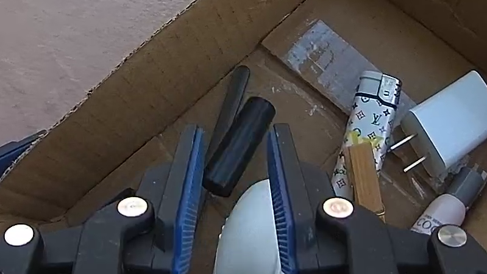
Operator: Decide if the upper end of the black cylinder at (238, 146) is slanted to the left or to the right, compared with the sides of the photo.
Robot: right
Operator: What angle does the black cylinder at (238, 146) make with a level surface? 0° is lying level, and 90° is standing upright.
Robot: 5 degrees
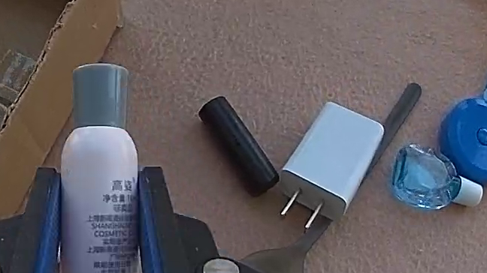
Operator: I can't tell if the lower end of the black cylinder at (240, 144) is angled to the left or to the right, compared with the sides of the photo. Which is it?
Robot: right
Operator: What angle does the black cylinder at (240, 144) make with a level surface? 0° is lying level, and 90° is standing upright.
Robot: 0 degrees
